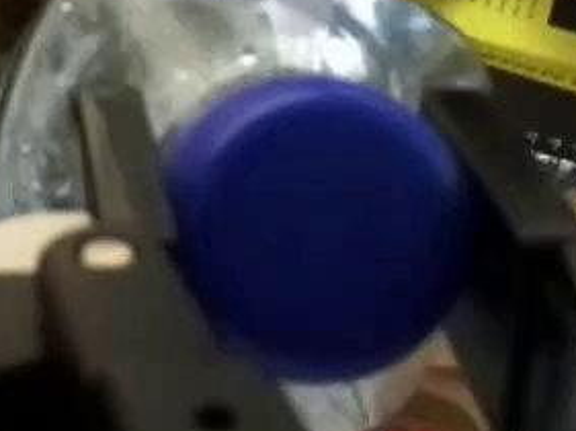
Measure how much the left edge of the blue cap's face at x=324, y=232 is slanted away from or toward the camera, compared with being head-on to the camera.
14° toward the camera.

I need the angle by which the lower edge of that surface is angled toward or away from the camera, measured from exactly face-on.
5° away from the camera.

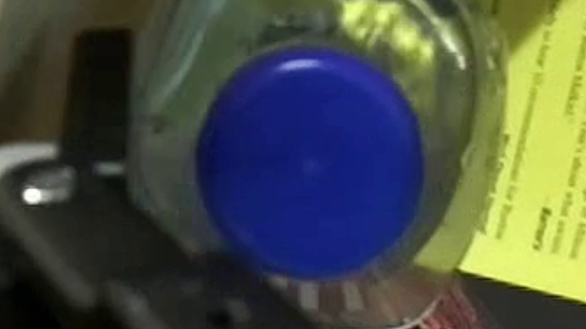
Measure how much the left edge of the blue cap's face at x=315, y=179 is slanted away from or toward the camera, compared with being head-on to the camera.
3° toward the camera.

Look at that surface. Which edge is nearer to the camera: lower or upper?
The upper edge.

